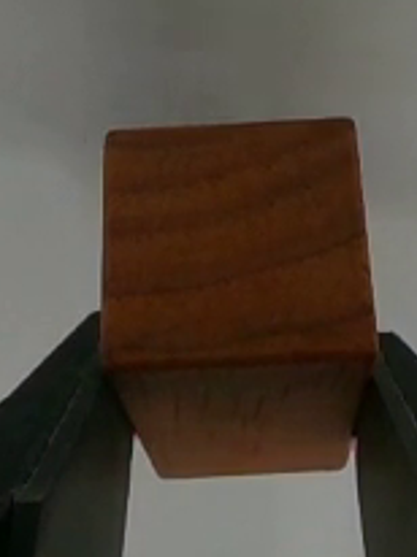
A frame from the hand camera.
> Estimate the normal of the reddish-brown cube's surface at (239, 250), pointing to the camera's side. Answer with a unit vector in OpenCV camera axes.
x=-0.09, y=-0.35, z=-0.93
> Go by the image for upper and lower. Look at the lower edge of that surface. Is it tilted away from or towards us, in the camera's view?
towards
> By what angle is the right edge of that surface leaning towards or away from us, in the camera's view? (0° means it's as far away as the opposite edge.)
4° towards
